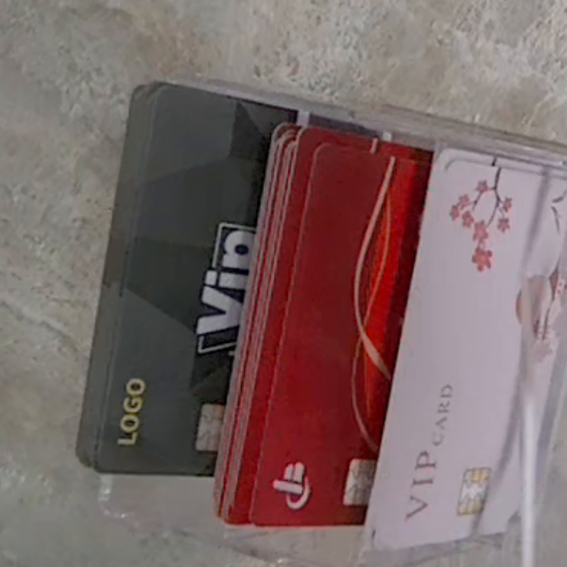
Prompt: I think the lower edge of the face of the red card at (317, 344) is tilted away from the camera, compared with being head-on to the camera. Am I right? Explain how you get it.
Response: Normal (right, down, forward): x=0.29, y=0.22, z=-0.93
Result: yes

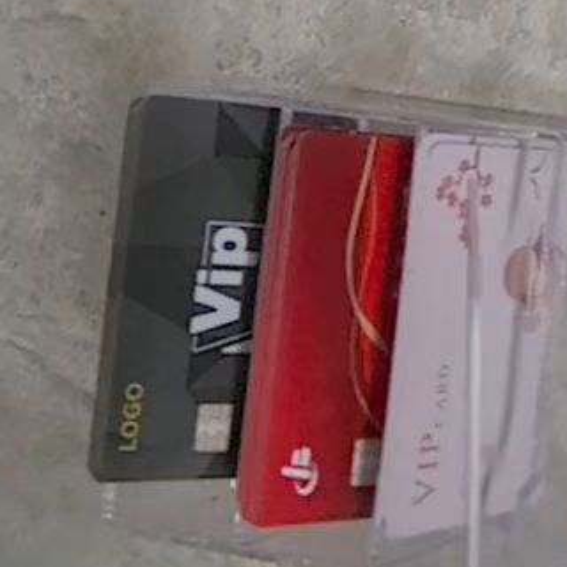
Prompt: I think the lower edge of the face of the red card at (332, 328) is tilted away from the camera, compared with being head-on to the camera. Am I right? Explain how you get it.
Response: Normal (right, down, forward): x=0.37, y=0.21, z=-0.91
Result: yes

